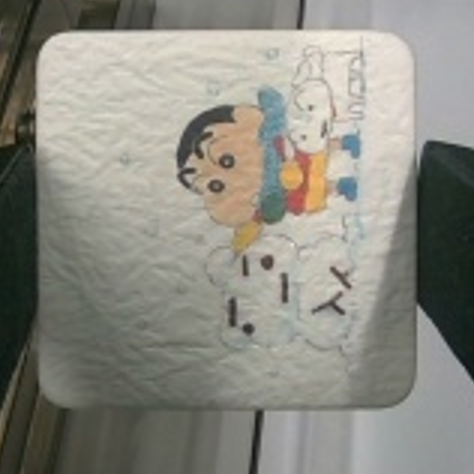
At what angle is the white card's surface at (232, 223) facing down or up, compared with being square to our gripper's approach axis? 17 degrees up
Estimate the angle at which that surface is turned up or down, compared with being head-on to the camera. 0 degrees
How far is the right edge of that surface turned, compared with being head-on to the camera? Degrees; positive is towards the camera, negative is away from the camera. -2
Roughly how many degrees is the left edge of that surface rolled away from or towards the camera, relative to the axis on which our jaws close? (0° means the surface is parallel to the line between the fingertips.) 3 degrees away from the camera
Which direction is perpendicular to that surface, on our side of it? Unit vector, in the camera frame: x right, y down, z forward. [0.03, 0.03, -1.00]
